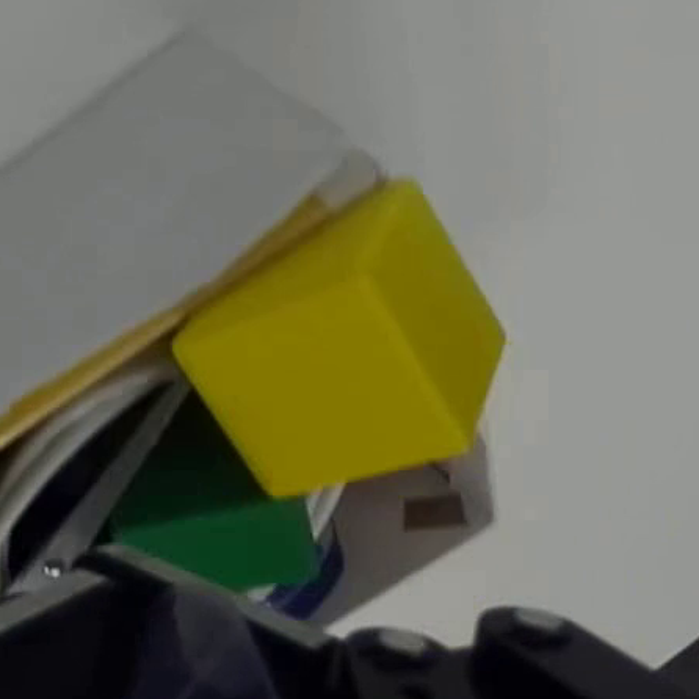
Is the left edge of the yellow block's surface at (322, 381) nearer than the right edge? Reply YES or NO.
NO
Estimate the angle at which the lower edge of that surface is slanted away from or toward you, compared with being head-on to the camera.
away by 33 degrees
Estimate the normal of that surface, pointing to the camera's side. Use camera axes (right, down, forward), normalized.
x=-0.18, y=0.51, z=-0.84
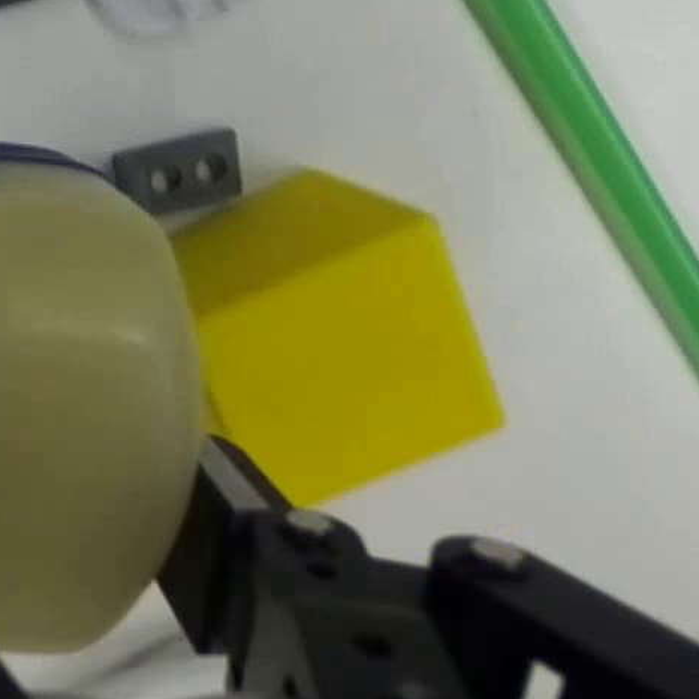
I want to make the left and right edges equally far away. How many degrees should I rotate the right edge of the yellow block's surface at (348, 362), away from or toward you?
turn it toward me by 27 degrees
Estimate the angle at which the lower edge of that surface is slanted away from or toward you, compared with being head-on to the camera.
away by 24 degrees
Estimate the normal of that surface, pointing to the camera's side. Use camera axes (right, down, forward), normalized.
x=0.42, y=0.36, z=-0.83
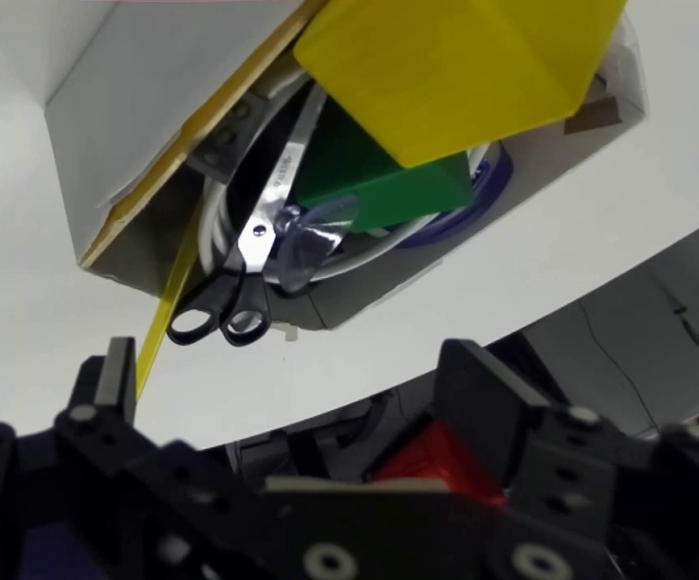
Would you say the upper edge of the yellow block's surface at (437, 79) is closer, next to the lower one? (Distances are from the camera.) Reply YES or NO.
YES
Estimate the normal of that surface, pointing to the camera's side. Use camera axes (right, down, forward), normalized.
x=-0.37, y=0.82, z=-0.44
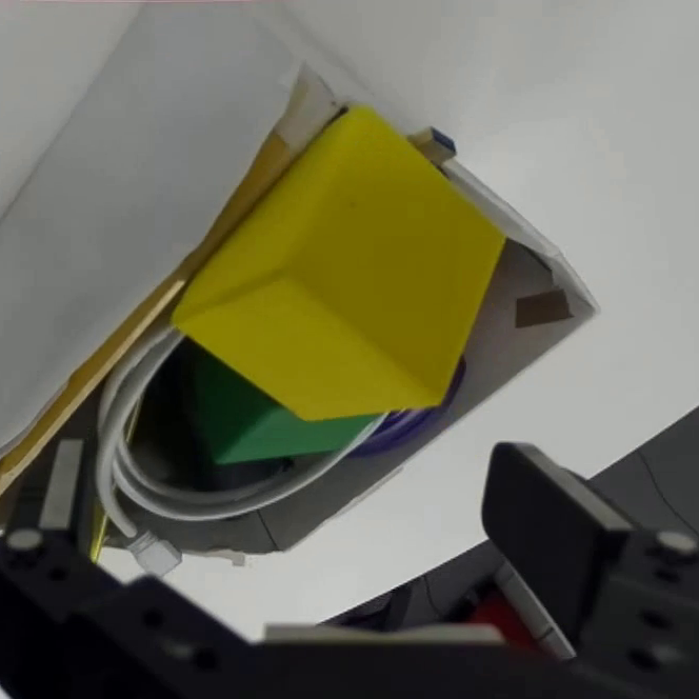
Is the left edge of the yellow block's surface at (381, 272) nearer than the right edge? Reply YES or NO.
YES
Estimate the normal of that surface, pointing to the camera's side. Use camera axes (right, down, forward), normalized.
x=0.64, y=-0.18, z=-0.75
